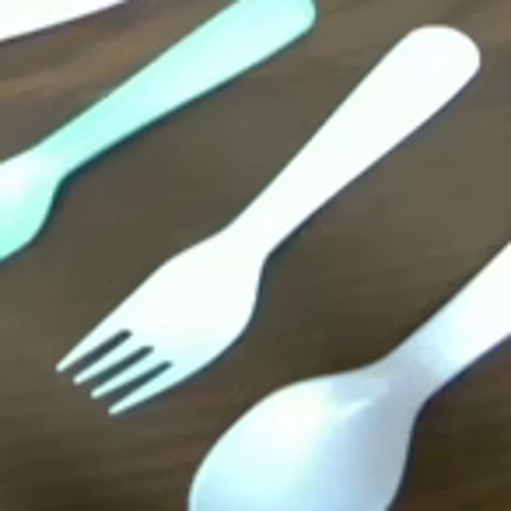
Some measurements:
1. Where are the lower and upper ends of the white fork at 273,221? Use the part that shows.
93,408 and 455,31
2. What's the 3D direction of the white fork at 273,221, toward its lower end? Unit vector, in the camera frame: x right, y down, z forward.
x=-0.59, y=0.62, z=-0.52
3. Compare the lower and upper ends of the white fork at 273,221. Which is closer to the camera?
the lower end
